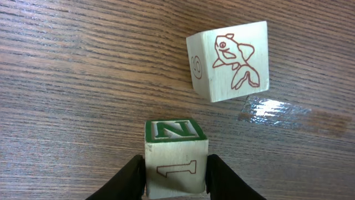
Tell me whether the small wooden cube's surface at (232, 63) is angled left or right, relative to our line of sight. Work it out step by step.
Normal (right, down, forward): (0.16, 0.22, -0.96)
Result: right
